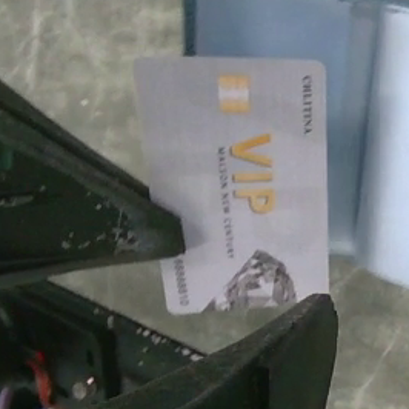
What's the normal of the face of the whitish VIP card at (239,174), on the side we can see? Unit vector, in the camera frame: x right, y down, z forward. x=-0.05, y=0.37, z=-0.93
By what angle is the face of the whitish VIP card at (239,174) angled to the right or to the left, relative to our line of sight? 1 degree left
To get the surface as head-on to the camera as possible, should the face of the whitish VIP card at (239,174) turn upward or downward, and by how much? Turn it 19 degrees up
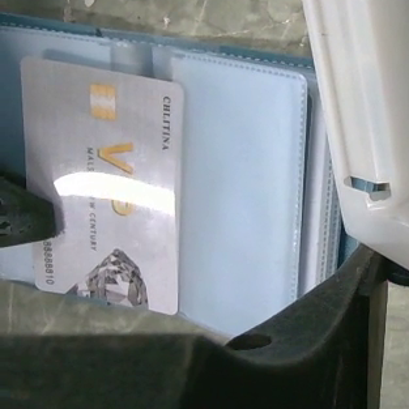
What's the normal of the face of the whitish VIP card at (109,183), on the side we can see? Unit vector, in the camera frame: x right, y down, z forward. x=-0.58, y=0.29, z=-0.77
